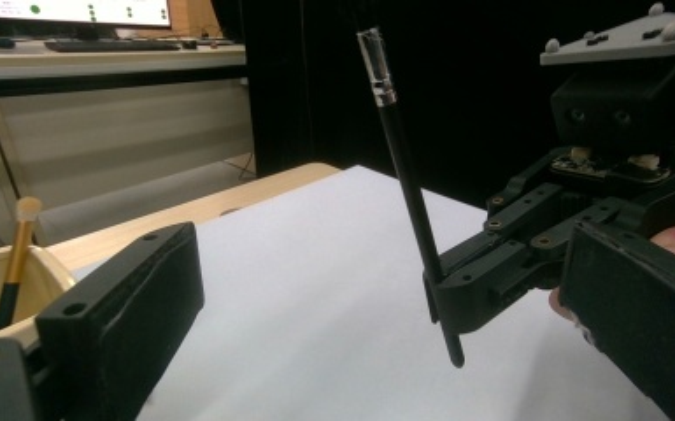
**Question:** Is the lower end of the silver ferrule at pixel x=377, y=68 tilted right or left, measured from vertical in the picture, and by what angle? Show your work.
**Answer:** Ends: lower x=387, y=105; upper x=366, y=29
Result: 16 degrees right

